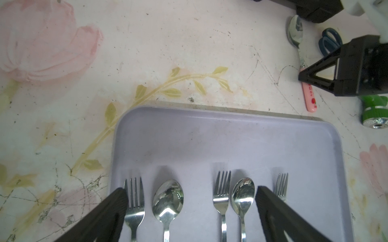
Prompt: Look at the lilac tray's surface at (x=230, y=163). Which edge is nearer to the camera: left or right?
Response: Left

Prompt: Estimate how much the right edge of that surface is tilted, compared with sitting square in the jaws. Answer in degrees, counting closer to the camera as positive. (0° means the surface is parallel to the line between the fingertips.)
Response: -14

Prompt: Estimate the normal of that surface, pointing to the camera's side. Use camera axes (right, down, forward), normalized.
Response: [0.26, -0.14, -0.96]

